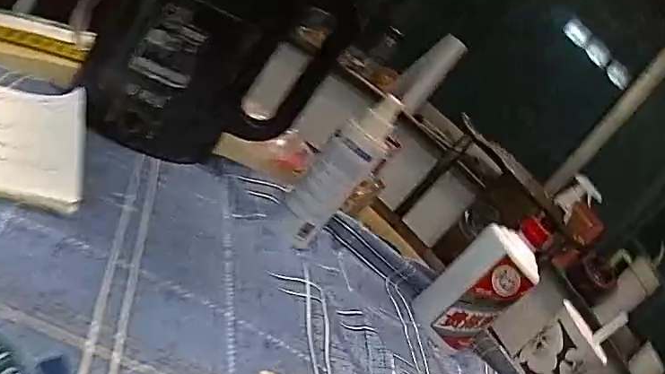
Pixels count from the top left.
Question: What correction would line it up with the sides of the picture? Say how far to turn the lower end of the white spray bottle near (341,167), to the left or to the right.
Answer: Turn it right by 40 degrees.

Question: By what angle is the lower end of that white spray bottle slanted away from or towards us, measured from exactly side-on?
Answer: Away by 7 degrees.

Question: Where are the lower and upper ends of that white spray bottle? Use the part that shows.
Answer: (284,237) and (399,98)

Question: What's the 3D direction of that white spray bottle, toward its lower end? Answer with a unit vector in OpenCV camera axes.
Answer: [-0.63, 0.76, 0.15]

